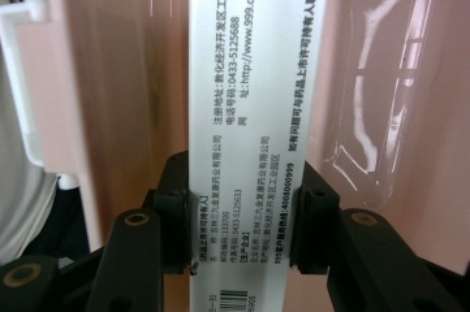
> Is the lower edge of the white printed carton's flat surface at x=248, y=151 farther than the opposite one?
yes
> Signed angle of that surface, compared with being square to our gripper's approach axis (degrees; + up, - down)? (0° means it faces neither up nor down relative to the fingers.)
-1
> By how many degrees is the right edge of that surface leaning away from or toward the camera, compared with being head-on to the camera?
away by 7°
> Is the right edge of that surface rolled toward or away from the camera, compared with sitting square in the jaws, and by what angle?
toward by 1°
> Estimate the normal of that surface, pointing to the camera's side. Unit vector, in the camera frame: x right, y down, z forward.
[0.07, 0.31, -0.95]
